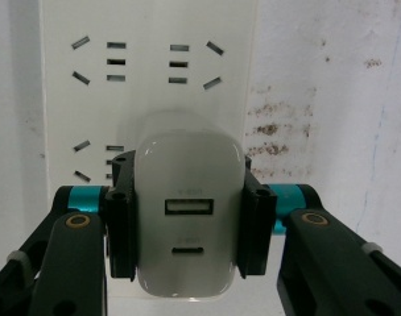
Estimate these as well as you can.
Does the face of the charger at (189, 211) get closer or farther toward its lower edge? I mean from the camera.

farther

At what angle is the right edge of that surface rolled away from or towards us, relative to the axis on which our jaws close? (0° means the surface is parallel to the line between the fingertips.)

0 degrees

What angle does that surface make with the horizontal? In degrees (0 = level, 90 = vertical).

0 degrees

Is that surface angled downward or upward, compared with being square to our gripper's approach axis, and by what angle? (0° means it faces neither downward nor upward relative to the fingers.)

upward by 5 degrees

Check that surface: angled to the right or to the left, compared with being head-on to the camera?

to the right

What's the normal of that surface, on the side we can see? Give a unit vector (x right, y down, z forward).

x=0.18, y=0.23, z=-0.96

